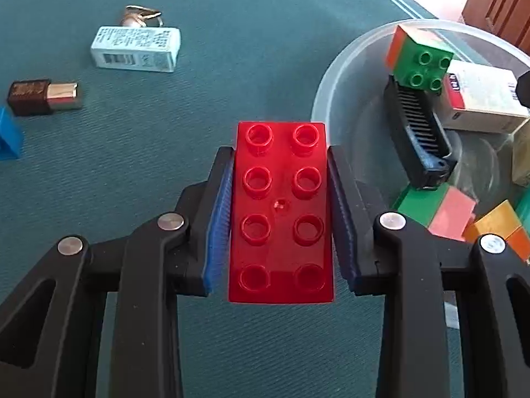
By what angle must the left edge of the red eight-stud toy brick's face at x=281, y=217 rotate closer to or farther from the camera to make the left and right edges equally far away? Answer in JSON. {"turn": "farther", "degrees": 2}
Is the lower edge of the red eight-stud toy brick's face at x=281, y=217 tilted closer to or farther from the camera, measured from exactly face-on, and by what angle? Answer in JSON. {"direction": "closer", "degrees": 10}
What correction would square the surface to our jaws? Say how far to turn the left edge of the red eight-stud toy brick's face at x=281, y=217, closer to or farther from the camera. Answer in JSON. {"turn": "farther", "degrees": 1}
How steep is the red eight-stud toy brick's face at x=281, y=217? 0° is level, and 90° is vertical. 11°.
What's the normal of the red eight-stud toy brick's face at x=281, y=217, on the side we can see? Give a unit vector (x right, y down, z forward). x=0.00, y=-0.22, z=-0.97
